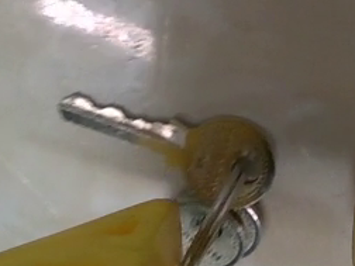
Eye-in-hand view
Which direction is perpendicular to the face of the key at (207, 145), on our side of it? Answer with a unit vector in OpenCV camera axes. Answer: [-0.32, 0.47, -0.82]
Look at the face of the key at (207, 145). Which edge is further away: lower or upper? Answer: the lower edge
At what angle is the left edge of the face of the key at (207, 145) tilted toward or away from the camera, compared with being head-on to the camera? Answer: 18° away from the camera
